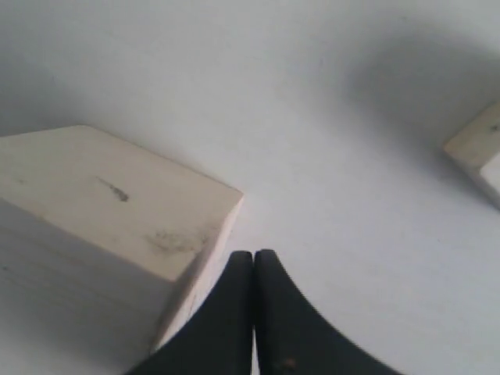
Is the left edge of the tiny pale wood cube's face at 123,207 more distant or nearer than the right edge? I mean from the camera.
nearer
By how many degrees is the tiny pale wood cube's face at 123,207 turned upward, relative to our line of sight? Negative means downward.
62
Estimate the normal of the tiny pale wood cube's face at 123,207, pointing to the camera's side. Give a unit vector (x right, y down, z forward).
(0.36, -0.87, -0.32)
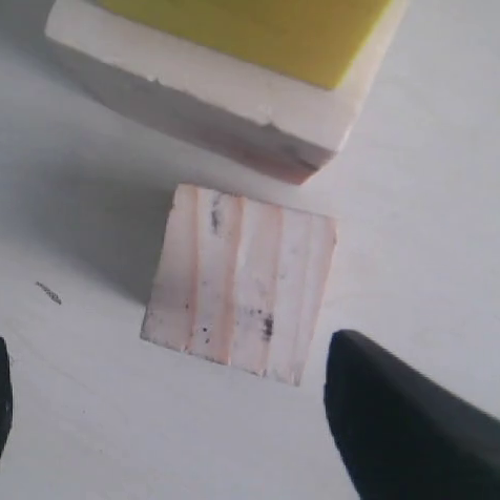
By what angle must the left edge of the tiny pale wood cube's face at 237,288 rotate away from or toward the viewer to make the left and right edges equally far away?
0°
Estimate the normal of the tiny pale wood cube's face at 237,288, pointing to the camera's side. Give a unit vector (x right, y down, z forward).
(0.02, 0.02, -1.00)
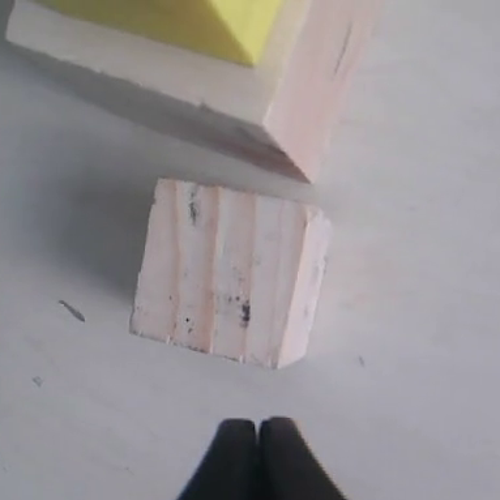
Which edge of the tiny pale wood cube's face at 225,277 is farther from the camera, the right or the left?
the left edge
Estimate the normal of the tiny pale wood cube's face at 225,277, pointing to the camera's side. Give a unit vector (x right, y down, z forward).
(-0.25, -0.08, -0.96)
